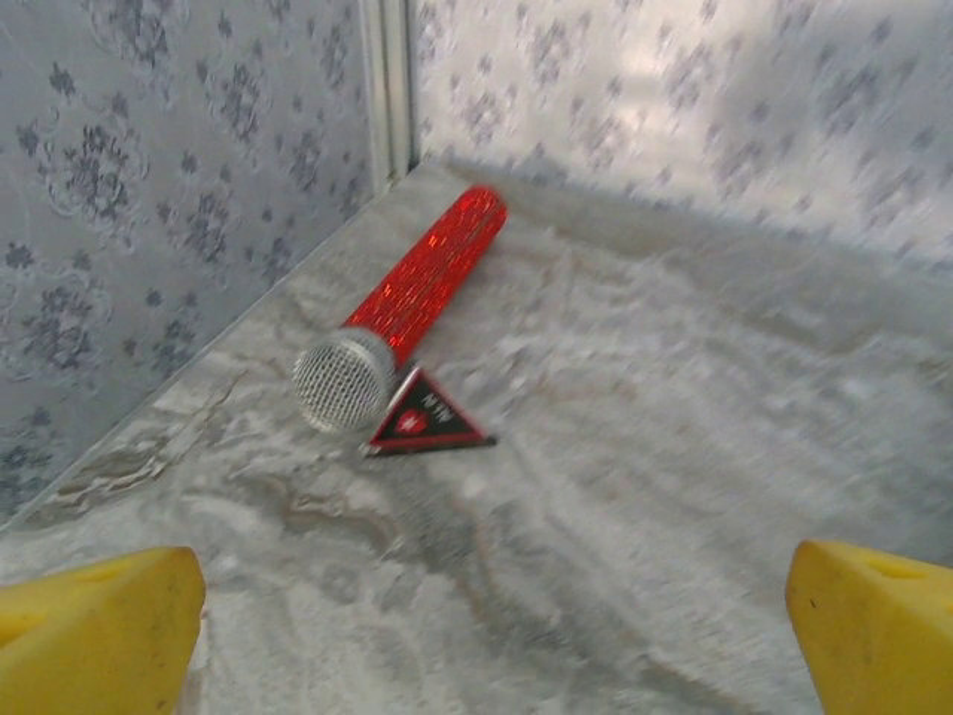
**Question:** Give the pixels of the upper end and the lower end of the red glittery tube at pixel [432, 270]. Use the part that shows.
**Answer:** [494, 192] and [372, 347]

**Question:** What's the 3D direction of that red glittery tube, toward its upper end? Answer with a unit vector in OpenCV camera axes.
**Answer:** [0.35, -0.62, 0.70]

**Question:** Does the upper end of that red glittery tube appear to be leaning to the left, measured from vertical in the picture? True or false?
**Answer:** false

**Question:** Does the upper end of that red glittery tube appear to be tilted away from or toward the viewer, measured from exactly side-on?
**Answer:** away

